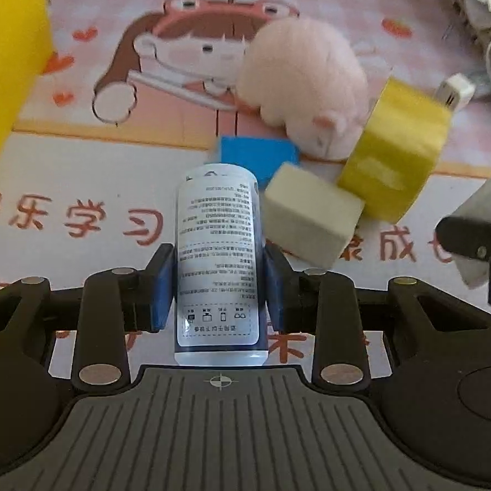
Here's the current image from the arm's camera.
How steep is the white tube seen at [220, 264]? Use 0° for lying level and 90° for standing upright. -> 10°.
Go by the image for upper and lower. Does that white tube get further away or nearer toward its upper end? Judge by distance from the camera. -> Further away.
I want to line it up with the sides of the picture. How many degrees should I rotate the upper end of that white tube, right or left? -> Turn it right by 5°.
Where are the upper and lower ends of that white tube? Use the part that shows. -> [212, 162] and [229, 364]
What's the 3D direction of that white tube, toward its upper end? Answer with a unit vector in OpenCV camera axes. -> x=-0.10, y=-0.95, z=0.29
